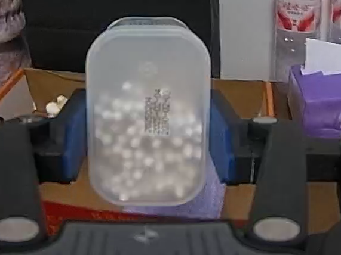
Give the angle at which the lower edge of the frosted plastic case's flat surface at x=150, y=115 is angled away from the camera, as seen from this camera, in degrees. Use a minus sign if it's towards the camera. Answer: 11
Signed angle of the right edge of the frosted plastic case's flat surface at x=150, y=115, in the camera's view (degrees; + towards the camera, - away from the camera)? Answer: -2
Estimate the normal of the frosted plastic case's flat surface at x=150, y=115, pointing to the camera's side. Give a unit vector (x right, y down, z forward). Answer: x=0.09, y=0.22, z=-0.97
